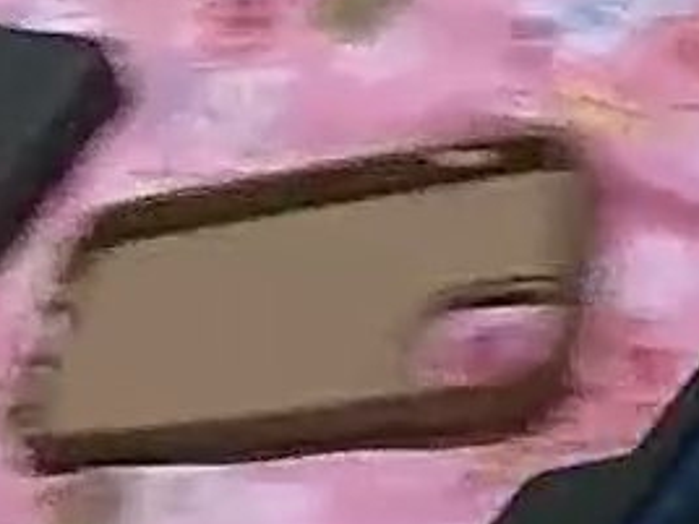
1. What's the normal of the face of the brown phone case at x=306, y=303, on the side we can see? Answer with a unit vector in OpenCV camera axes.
x=-0.43, y=-0.67, z=-0.60
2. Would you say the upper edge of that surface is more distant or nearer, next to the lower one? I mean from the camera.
more distant
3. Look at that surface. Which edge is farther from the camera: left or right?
left
